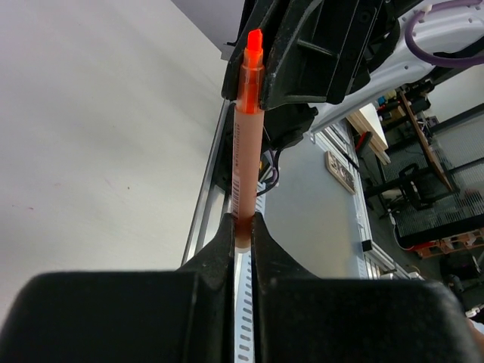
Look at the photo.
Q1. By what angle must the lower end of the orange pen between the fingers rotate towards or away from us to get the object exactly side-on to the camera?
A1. Turn it 36 degrees towards us

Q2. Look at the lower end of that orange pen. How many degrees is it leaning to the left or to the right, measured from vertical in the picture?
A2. 3 degrees to the left

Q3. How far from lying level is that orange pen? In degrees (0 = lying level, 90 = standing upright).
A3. 44 degrees

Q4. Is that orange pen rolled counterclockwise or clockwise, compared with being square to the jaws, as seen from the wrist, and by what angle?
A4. 3 degrees clockwise

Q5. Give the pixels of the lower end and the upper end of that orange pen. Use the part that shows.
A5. (241,251) and (252,28)

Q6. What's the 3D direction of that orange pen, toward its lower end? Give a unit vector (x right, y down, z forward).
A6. x=-0.03, y=0.78, z=0.62

